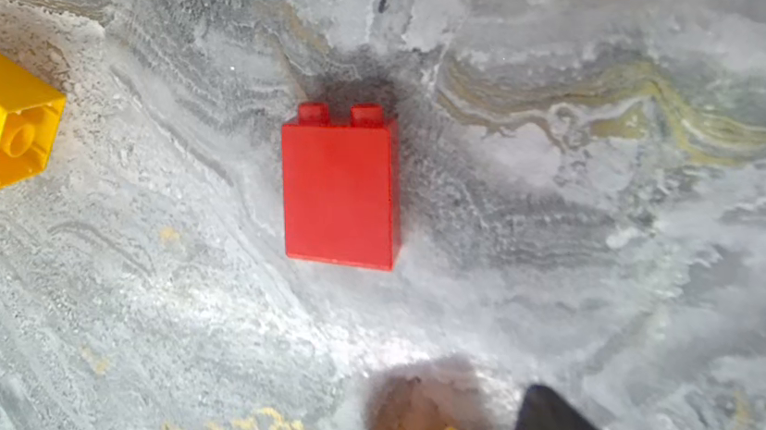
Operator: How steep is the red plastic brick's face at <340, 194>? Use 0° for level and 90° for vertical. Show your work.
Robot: Normal (right, down, forward): (-0.20, 0.31, -0.93)
Up: (-0.19, 0.31, -0.93)
Result: 0 degrees
